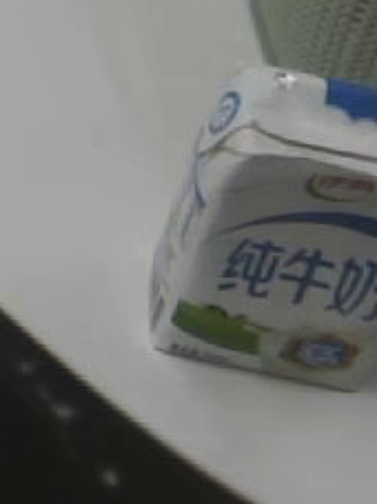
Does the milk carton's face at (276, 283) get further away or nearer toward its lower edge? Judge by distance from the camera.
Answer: further away
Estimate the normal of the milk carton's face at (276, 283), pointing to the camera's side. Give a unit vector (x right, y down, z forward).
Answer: (0.04, 0.76, -0.65)
